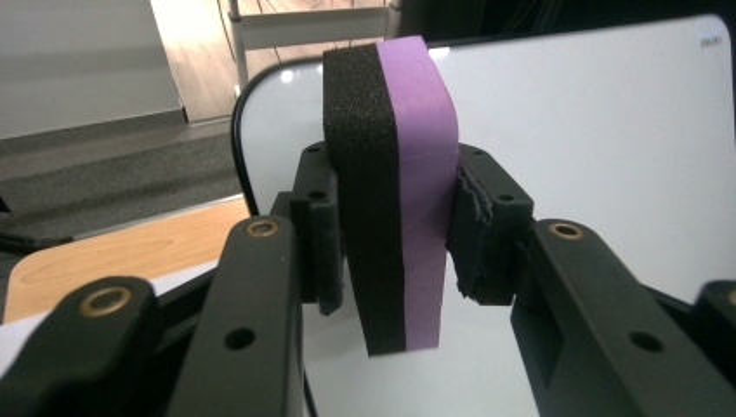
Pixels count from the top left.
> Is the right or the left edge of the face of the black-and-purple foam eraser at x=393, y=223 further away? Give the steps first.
Normal (right, down, forward): (0.08, 0.54, -0.84)
Result: the right edge
